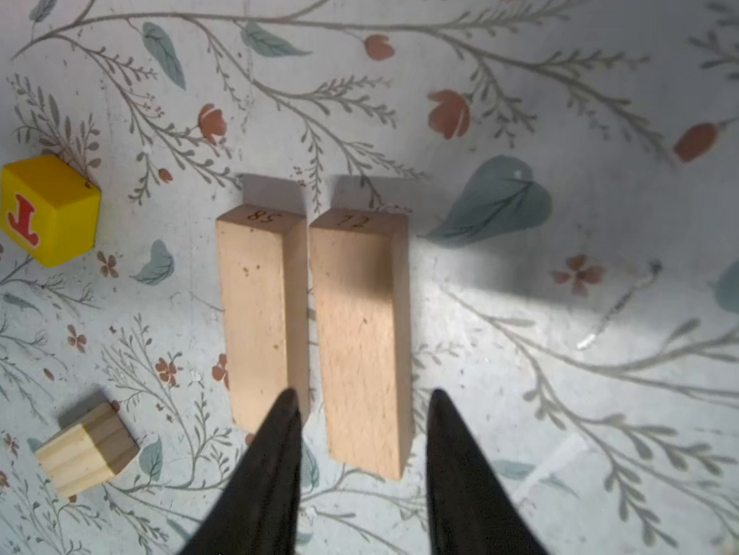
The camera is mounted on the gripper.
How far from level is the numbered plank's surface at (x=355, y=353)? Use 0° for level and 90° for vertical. 1°
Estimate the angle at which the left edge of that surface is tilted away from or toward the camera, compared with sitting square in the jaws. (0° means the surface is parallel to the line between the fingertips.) away by 22°
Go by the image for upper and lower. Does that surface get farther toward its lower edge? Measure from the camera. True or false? true
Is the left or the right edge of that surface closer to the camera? right
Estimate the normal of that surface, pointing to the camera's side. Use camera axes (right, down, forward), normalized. x=-0.35, y=0.45, z=-0.82
